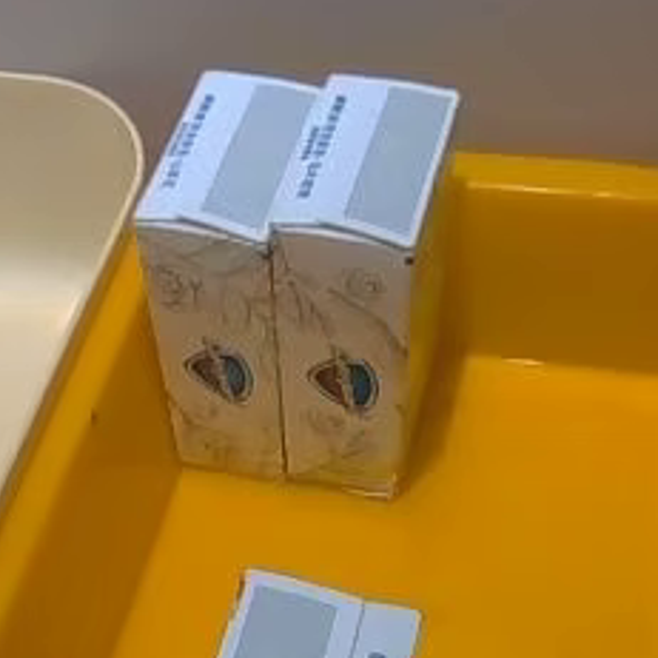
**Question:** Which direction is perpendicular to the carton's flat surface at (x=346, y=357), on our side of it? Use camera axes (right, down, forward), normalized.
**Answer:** [-0.25, 0.68, -0.69]

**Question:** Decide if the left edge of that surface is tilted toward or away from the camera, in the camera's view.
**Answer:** away

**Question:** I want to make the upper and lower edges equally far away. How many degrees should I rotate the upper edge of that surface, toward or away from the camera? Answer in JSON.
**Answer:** {"turn": "away", "degrees": 46}

